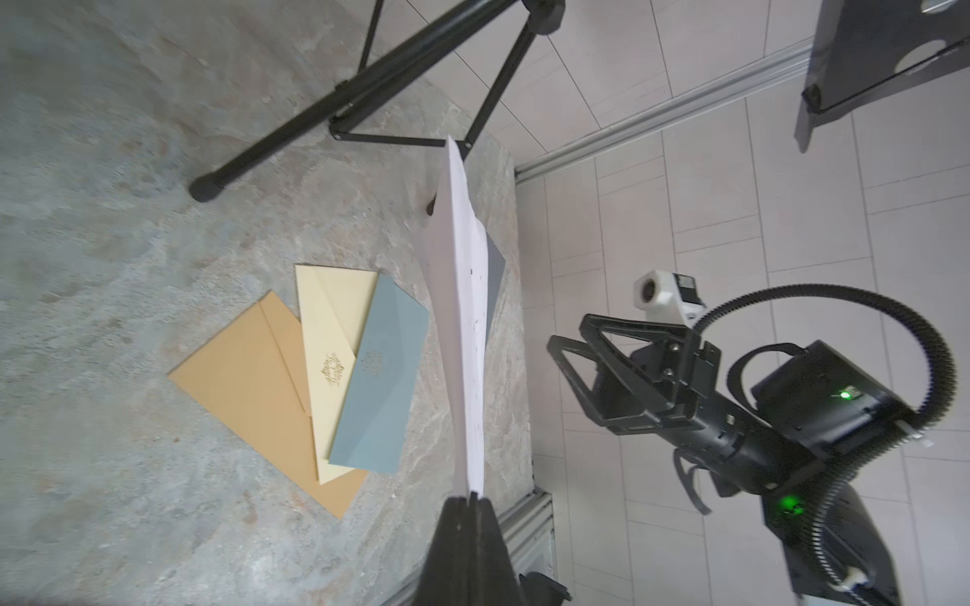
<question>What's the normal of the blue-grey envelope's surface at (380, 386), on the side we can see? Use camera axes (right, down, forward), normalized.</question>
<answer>(0.83, -0.12, -0.54)</answer>
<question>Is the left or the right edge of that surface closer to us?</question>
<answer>left</answer>
